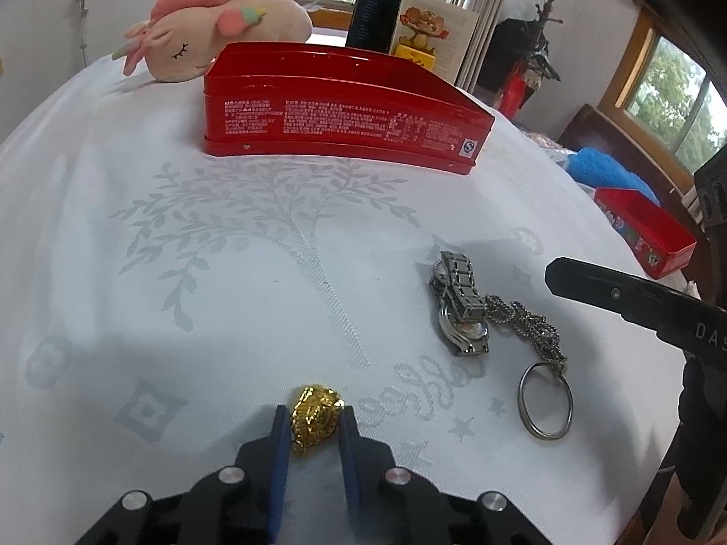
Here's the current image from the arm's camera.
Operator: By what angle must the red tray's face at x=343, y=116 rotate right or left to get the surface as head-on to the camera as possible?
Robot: turn it 13 degrees left
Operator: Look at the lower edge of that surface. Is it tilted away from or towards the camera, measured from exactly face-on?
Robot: away from the camera
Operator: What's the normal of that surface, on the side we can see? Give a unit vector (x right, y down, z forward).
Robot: (0.23, 0.75, -0.62)
